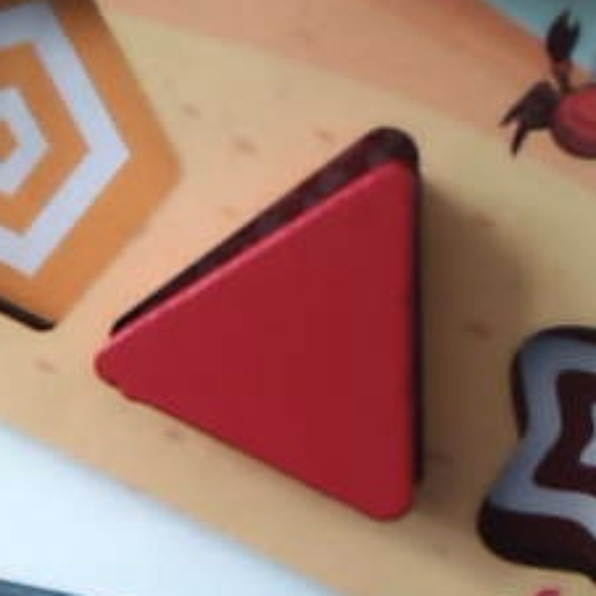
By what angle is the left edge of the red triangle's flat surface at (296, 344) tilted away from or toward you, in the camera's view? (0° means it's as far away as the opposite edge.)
5° away from me
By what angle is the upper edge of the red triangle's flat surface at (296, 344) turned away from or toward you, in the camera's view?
12° toward me
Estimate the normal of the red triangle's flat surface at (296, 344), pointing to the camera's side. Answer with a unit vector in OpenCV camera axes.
(-0.08, 0.18, -0.98)
